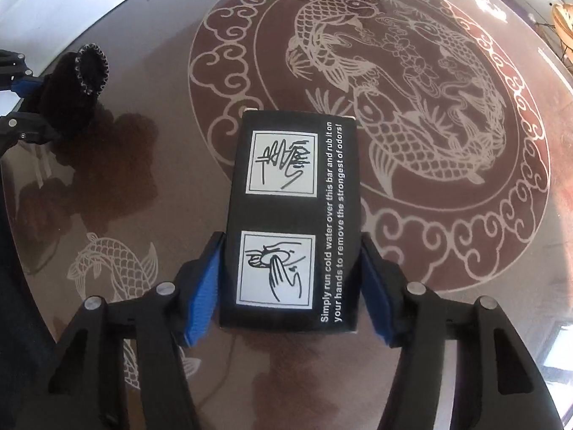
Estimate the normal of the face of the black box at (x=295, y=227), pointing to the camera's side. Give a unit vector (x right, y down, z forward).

(0.02, -0.18, -0.98)

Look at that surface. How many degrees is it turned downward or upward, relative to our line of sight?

Up by 7 deg.

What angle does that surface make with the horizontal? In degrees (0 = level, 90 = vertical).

1 deg.

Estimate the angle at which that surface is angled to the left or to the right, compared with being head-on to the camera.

Right by 3 deg.

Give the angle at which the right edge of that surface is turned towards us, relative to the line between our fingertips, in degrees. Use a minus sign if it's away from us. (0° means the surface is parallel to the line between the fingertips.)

-1

